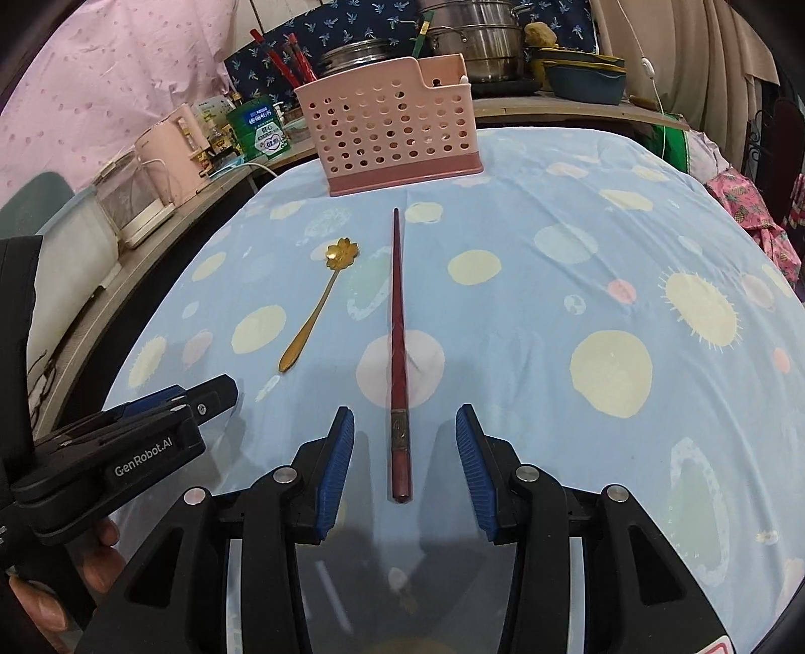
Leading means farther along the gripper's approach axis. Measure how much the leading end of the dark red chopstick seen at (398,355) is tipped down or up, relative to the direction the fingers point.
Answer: 33 deg up
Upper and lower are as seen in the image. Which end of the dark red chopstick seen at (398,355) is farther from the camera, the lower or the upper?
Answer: upper
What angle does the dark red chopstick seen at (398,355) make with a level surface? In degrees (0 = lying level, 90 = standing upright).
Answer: 1 deg
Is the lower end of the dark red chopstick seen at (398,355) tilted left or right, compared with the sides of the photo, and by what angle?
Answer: 1 deg right
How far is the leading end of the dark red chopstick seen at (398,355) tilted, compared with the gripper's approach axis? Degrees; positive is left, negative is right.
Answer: 2
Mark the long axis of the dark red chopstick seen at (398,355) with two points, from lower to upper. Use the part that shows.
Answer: (401,502) and (396,208)
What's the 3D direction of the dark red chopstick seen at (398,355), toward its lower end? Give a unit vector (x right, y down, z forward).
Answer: x=0.02, y=0.72, z=-0.69
